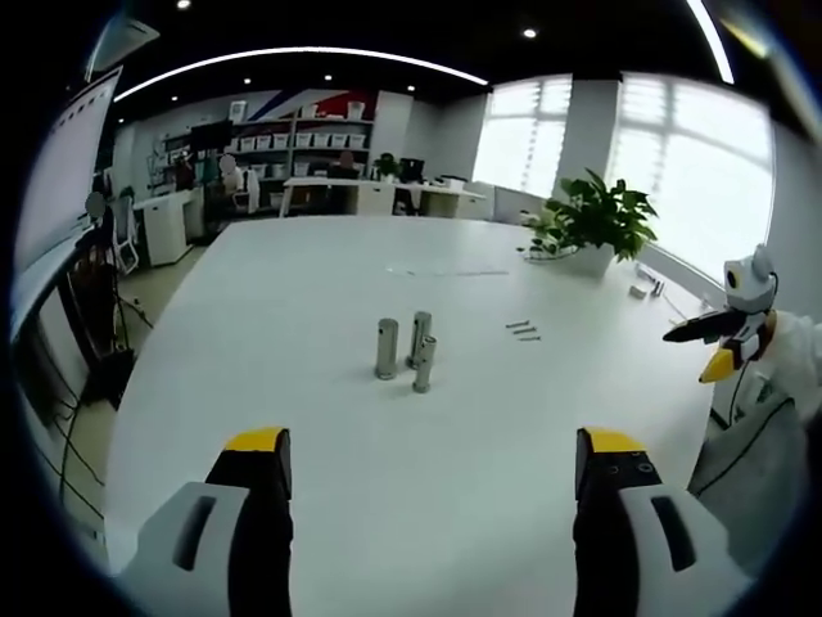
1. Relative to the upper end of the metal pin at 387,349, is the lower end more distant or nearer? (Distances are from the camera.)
More distant
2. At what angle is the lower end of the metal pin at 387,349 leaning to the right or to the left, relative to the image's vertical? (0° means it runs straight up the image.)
Left by 4 deg
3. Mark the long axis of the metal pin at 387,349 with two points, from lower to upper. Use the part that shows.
385,379 and 389,318
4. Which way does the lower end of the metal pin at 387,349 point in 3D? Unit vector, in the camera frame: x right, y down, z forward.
(-0.11, 0.90, 0.42)
